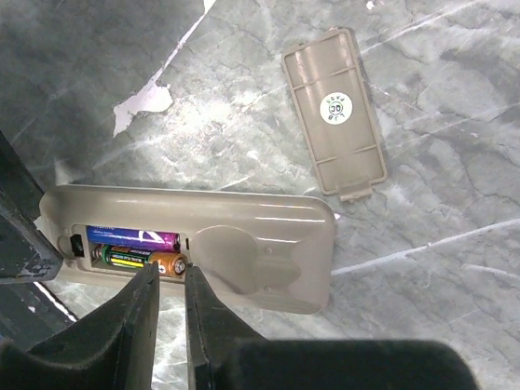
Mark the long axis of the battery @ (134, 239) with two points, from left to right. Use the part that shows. (86, 234) and (180, 243)
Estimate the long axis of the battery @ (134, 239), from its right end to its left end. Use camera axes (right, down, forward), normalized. [-0.98, -0.05, 0.17]
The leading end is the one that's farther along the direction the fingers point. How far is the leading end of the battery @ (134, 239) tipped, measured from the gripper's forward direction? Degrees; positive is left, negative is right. 74
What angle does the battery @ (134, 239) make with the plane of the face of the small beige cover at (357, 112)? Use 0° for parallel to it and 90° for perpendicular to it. 1 deg
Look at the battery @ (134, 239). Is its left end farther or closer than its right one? farther
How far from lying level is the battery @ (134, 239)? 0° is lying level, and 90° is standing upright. 0 deg
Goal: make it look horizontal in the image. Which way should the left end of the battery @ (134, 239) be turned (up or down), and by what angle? turn it down by 5 deg
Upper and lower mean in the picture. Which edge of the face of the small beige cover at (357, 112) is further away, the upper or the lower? lower
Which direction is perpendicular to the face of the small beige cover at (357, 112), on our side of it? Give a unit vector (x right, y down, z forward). [-0.16, 0.34, -0.93]
